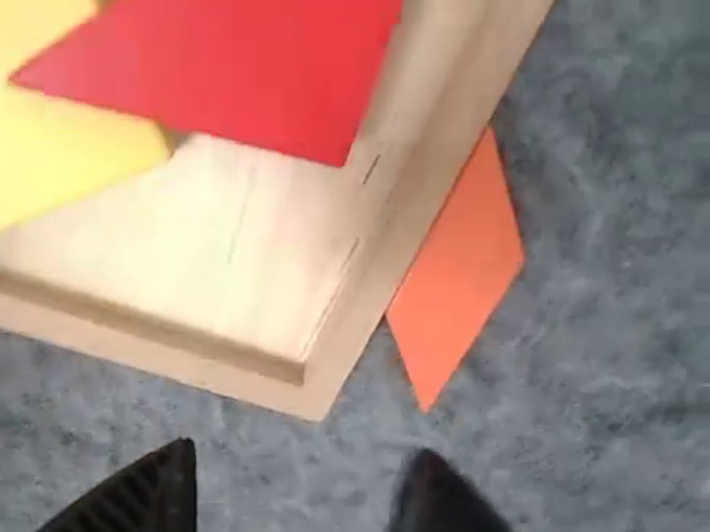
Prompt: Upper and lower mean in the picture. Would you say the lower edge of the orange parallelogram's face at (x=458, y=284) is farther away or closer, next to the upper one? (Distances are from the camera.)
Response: farther away

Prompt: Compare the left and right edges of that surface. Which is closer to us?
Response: left

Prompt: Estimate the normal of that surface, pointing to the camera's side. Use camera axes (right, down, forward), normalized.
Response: [0.12, 0.44, -0.89]

